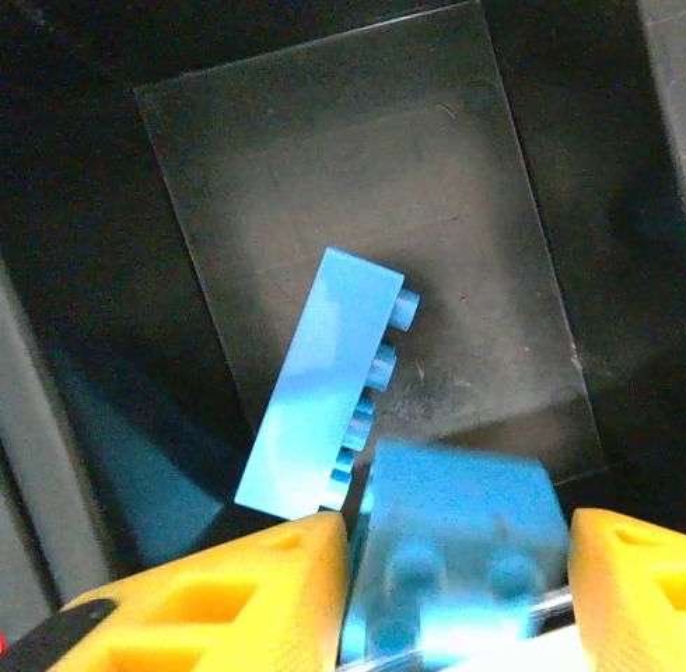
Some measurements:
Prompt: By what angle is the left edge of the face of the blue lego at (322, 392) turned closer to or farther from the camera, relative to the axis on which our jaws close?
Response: closer to the camera by 7 degrees

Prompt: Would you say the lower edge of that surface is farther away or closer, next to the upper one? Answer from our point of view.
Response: farther away

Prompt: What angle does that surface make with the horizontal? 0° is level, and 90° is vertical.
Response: 1 degree

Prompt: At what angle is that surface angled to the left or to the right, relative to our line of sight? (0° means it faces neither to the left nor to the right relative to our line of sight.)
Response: to the left by 6 degrees

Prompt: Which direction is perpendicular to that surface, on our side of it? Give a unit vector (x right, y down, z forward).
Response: [-0.08, 0.09, -0.99]

